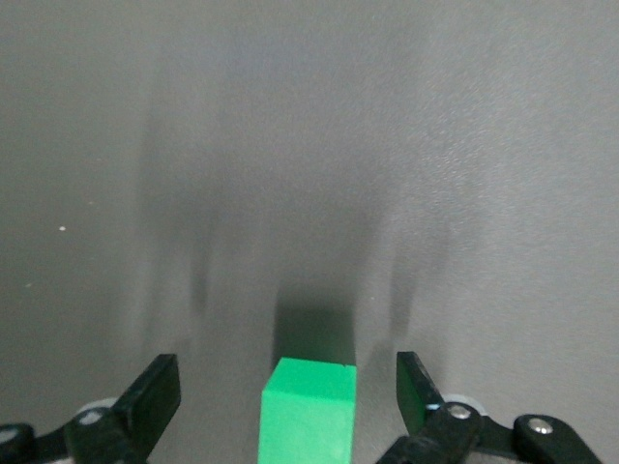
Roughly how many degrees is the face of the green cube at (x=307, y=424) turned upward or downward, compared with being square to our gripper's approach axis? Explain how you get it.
Normal (right, down, forward): (-0.11, 0.02, -0.99)
Fingers: (0.01, -0.08, 1.00)
Result: 3 degrees up

